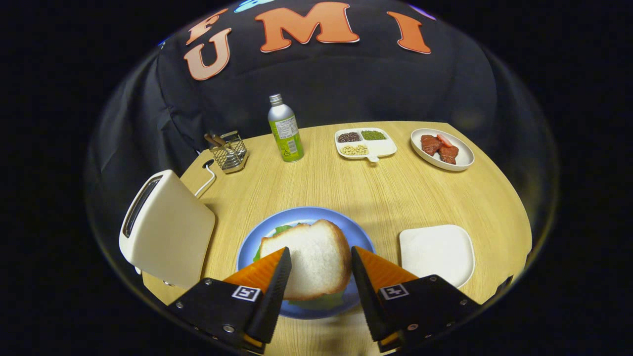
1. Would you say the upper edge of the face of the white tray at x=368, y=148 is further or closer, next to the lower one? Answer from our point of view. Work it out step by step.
Normal (right, down, forward): x=-0.18, y=-0.69, z=-0.70
Result: further
